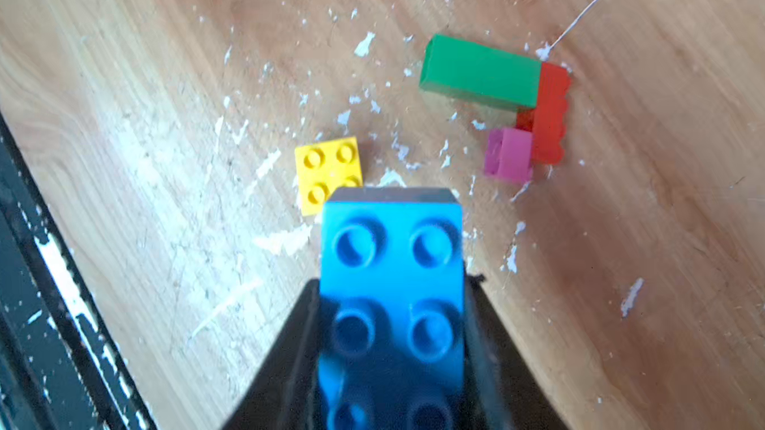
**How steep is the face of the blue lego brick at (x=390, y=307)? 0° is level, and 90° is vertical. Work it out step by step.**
Normal (right, down, forward): [-0.04, 0.18, -0.98]
Up: [0.08, 0.10, -0.99]
Result: 8°

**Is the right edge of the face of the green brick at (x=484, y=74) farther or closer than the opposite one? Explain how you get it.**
Normal (right, down, forward): [0.08, 0.10, -0.99]
Result: Farther

